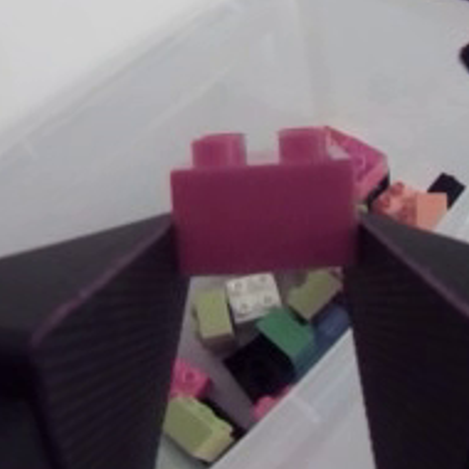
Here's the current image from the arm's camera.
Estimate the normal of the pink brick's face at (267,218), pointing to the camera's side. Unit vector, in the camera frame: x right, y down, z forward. x=-0.04, y=0.24, z=-0.97
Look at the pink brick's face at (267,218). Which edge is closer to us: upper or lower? The upper edge.
